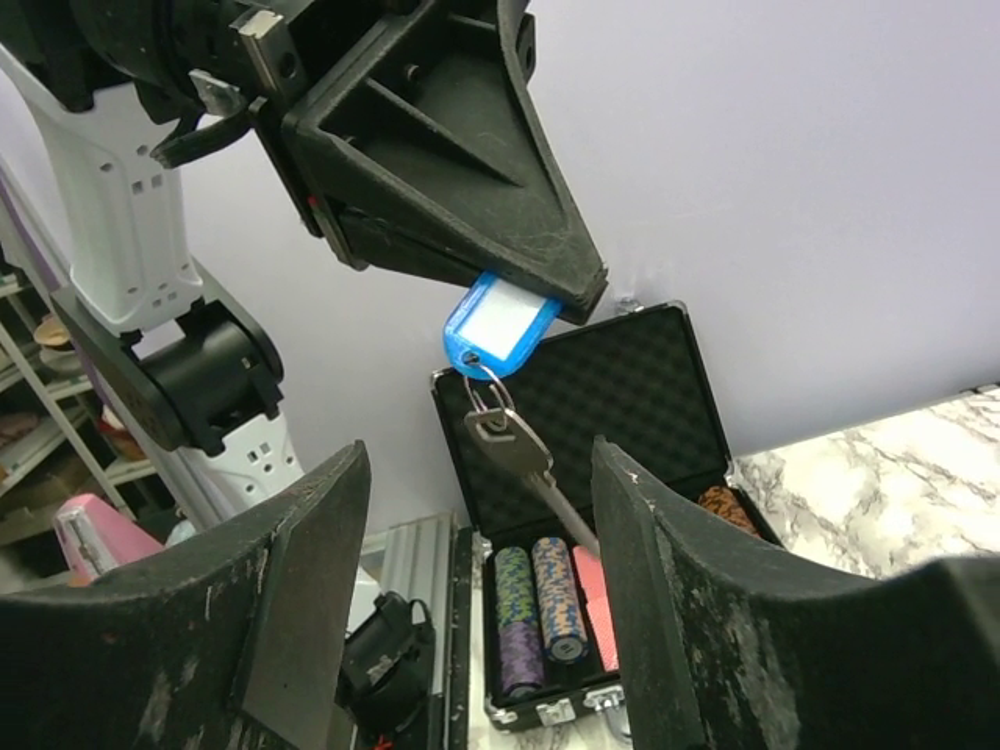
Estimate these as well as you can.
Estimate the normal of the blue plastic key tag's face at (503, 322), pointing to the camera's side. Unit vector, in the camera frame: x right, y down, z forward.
[-0.06, -0.39, -0.92]

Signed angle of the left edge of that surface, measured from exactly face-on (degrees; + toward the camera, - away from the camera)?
-3

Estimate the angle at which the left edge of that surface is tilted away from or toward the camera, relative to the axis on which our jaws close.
away by 2°

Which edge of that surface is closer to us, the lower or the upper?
lower

